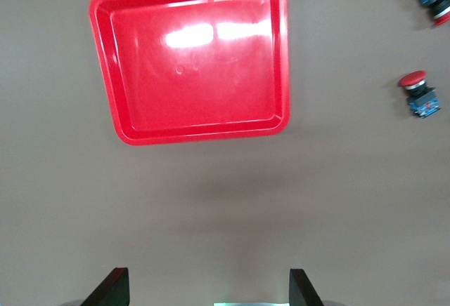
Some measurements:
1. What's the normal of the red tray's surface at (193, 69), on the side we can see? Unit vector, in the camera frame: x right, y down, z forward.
x=-0.06, y=0.30, z=-0.95
